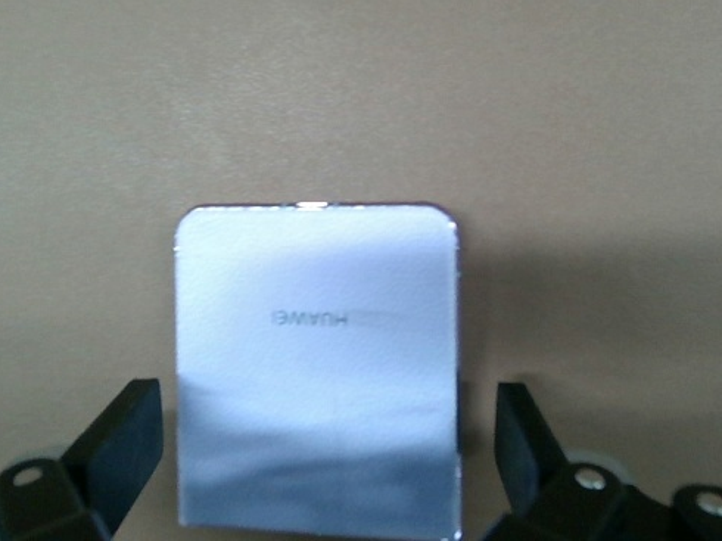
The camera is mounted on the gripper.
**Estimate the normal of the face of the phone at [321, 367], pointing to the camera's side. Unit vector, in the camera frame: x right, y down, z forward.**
[-0.10, 0.12, -0.99]

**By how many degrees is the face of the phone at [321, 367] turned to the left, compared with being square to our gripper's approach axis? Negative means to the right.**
5

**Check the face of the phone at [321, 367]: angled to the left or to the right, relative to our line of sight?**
To the left

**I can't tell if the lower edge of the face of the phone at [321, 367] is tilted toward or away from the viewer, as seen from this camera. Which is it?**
Away from the viewer

